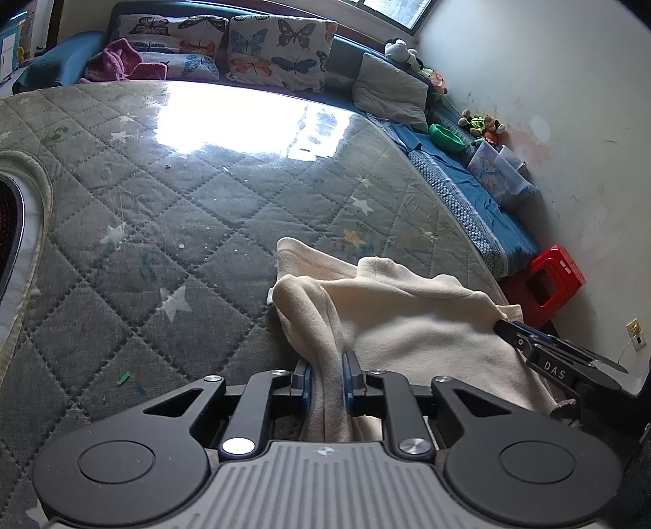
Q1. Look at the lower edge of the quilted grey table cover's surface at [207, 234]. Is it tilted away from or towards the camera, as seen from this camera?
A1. Towards

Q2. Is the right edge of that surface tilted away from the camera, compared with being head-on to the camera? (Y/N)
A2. Y

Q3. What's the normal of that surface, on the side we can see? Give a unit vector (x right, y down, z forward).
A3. x=0.40, y=-0.61, z=-0.68

